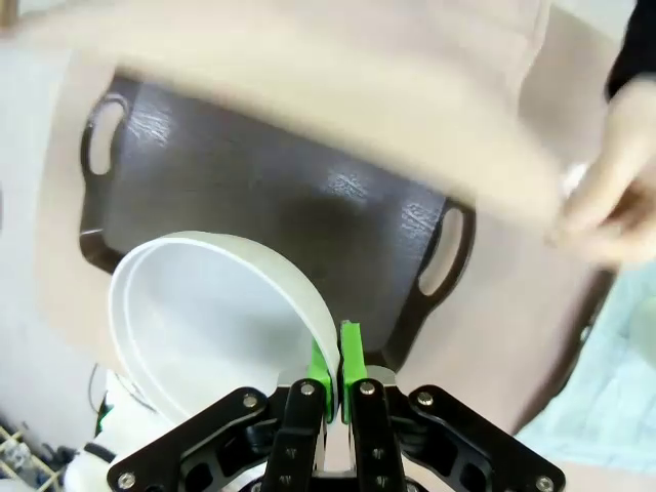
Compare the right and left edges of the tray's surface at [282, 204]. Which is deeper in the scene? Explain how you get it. Normal (right, down, forward): x=-0.14, y=0.17, z=-0.98
Result: left
